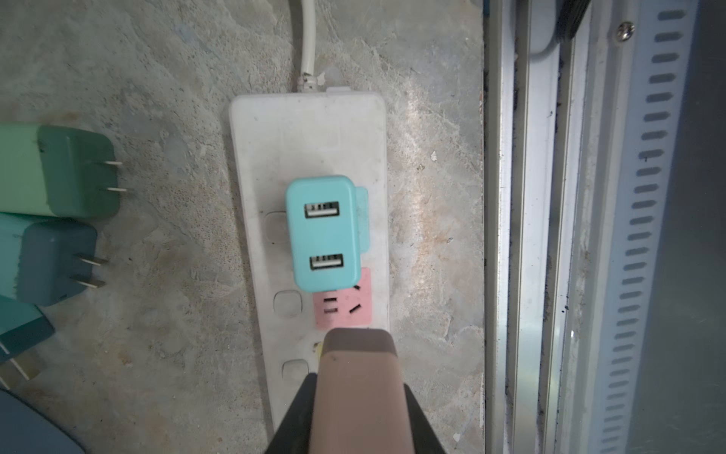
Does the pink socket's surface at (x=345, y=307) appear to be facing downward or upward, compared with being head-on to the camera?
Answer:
Downward
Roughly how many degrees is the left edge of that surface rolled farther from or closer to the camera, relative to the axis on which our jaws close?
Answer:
Closer to the camera by 6 degrees
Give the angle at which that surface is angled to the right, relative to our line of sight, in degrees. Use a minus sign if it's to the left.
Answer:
6
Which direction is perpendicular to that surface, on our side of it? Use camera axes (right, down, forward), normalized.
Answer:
x=0.16, y=0.18, z=-0.97
